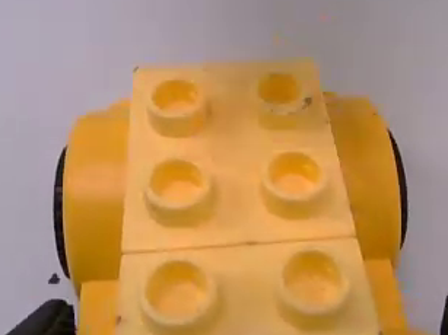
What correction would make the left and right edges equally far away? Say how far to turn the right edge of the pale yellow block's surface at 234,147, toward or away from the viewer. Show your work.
Normal (right, down, forward): x=-0.04, y=-0.59, z=-0.81
Result: turn it away from the viewer by 2°
